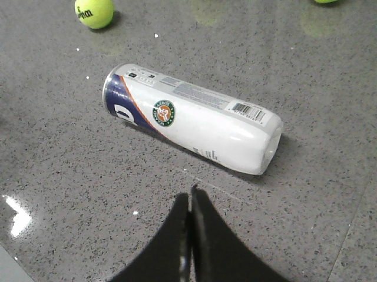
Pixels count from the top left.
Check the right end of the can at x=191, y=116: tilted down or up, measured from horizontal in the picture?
Down
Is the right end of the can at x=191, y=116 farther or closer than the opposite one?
Closer
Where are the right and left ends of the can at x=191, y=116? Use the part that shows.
x=275, y=151 and x=105, y=79
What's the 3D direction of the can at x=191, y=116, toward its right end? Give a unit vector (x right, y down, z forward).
(0.81, 0.39, -0.43)
